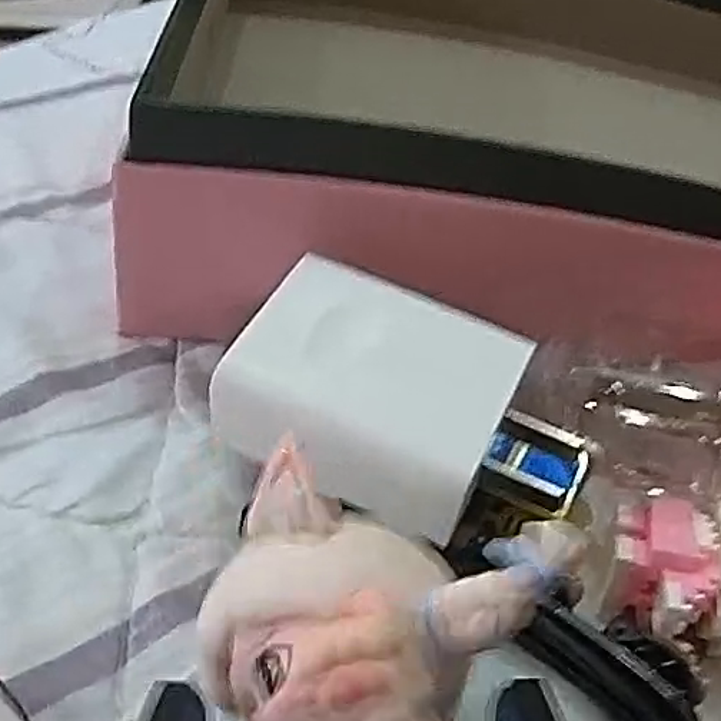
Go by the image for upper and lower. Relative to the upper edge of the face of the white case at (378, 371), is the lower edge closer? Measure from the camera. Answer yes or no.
yes
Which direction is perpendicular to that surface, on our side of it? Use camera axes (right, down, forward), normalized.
[0.11, -0.64, -0.76]
